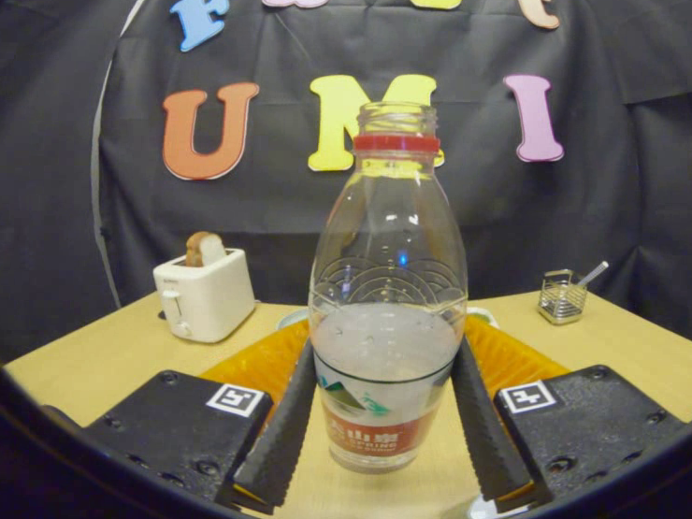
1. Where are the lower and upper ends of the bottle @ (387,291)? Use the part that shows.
(372,472) and (399,102)
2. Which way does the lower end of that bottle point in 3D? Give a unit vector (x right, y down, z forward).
(-0.05, 0.99, 0.15)
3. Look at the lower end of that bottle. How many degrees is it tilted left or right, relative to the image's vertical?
4 deg left.
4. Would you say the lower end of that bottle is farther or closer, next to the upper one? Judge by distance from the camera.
Farther.
